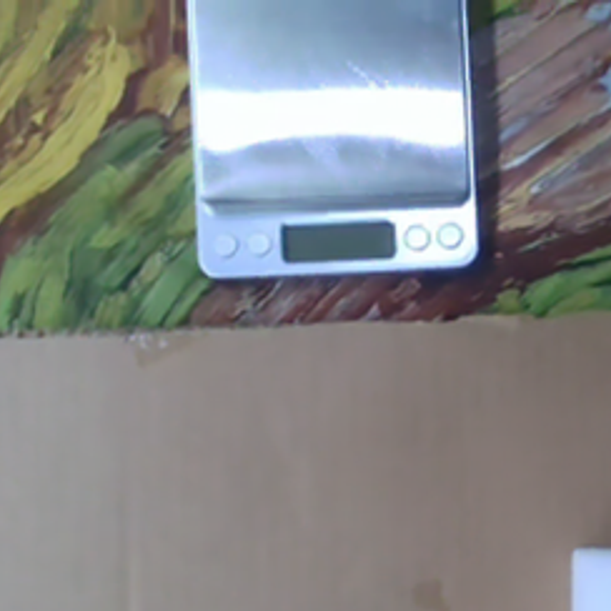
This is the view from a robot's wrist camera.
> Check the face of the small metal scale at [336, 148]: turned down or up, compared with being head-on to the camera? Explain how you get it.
Normal (right, down, forward): (-0.15, -0.11, -0.98)
Result: up
